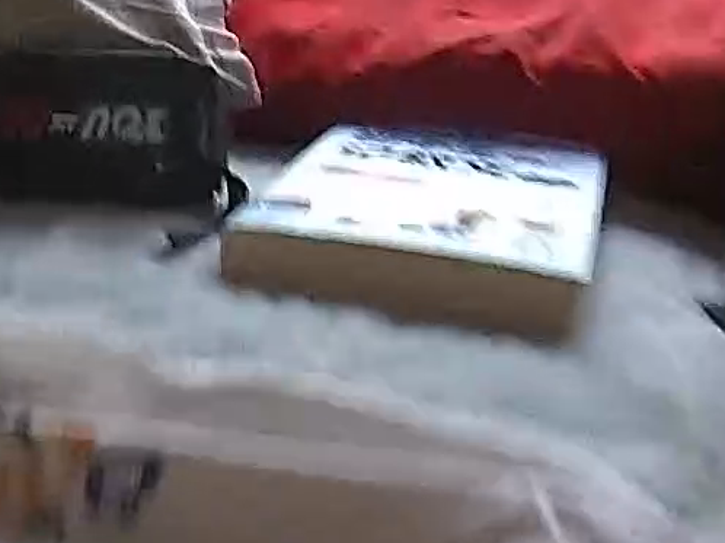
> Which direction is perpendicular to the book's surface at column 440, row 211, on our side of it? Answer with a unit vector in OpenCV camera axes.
x=0.04, y=-0.93, z=-0.36
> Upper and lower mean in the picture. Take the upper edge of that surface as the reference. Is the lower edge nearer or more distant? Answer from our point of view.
nearer
